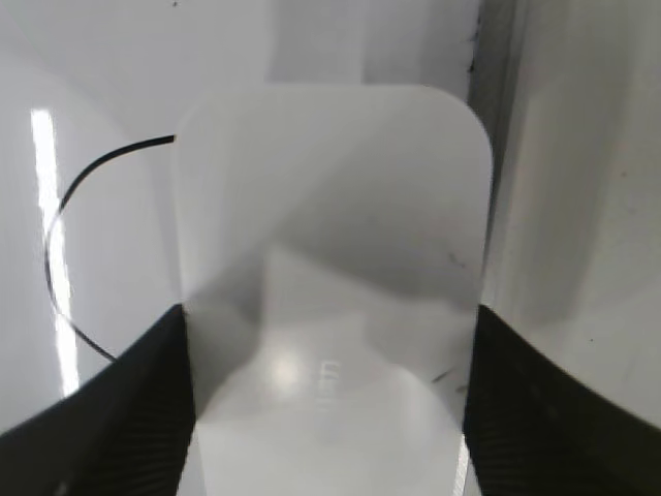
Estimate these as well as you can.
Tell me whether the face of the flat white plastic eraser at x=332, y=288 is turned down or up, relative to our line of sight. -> down
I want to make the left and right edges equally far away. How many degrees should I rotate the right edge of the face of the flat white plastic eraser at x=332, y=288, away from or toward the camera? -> turn it away from the camera by 2 degrees
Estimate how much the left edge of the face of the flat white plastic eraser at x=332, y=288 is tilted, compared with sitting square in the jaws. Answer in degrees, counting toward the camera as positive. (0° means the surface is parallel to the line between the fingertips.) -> -3
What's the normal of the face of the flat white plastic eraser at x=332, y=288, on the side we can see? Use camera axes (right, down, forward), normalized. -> [-0.03, 0.33, -0.94]
